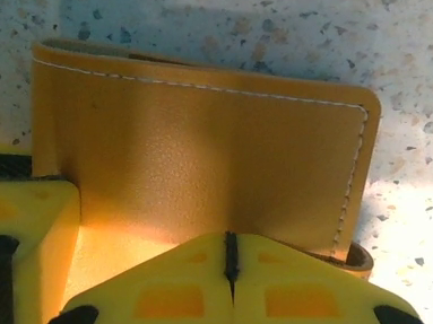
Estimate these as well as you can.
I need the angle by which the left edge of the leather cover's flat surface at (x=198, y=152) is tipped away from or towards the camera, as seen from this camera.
away from the camera by 10 degrees
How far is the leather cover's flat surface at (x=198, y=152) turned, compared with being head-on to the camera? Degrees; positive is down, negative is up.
25
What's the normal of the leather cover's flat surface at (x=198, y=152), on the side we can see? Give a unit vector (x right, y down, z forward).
x=-0.12, y=0.44, z=-0.89
